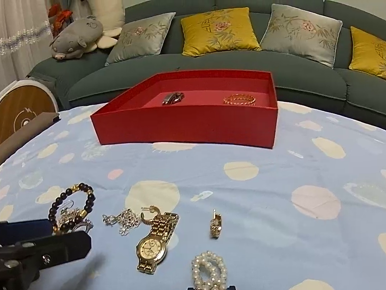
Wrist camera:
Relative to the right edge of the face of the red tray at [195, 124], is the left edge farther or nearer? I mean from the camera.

Farther

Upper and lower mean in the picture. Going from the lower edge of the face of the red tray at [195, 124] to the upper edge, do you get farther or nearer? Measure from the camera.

Nearer

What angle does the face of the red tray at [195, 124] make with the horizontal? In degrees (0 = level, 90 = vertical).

89 degrees

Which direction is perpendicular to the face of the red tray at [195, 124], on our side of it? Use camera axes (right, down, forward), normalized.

(-0.25, 0.52, -0.82)

